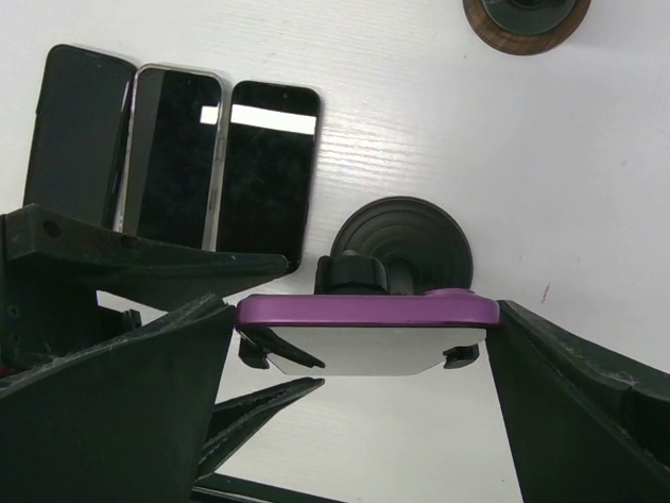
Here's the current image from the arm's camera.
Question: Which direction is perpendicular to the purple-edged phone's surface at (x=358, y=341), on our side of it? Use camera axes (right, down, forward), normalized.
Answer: (-0.01, 0.92, -0.38)

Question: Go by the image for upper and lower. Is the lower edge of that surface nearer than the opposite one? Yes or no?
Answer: no

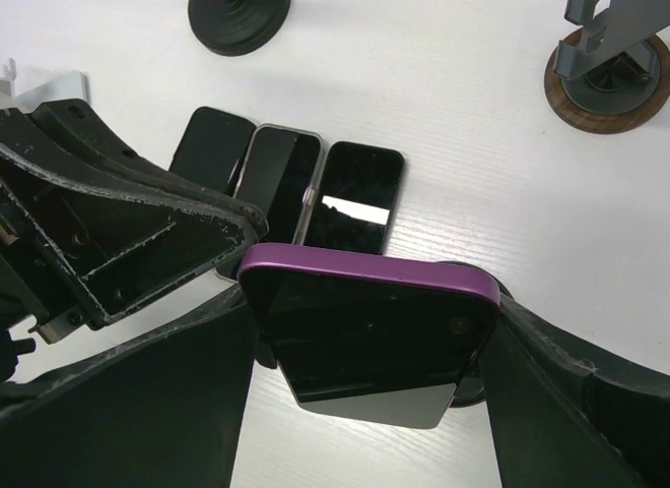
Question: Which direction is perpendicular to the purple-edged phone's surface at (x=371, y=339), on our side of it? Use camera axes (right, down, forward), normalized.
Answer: (-0.17, 0.77, -0.62)

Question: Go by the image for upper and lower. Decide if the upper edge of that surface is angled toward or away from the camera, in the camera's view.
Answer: toward

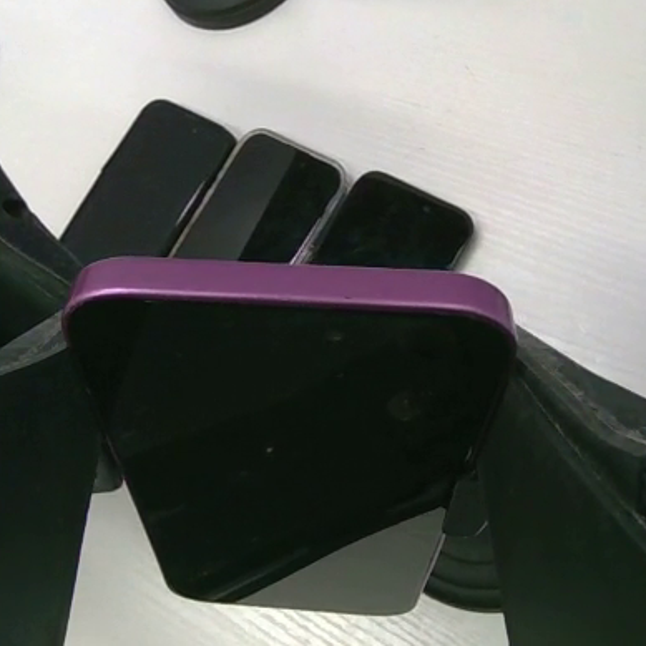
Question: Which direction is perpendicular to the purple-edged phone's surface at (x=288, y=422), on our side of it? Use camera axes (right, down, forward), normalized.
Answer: (-0.01, 0.71, -0.70)

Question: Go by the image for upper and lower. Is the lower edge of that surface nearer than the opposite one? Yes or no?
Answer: no

